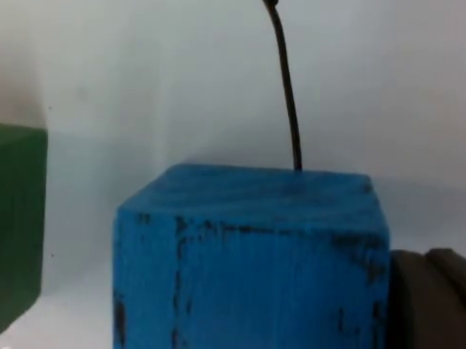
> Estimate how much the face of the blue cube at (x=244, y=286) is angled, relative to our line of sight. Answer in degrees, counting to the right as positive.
-9
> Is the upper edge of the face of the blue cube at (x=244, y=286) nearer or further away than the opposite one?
nearer
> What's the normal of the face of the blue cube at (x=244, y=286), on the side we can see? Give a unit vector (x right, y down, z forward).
x=-0.16, y=0.14, z=-0.98
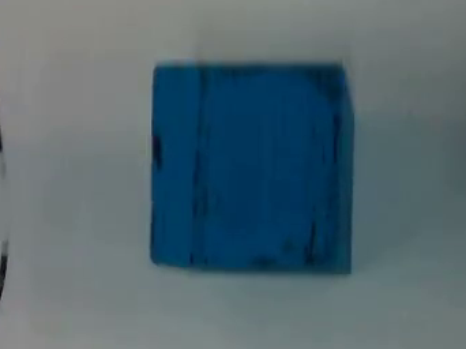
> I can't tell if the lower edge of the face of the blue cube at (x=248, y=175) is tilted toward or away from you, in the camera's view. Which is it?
toward me
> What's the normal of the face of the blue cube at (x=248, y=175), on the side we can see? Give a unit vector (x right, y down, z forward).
x=-0.23, y=-0.17, z=-0.96
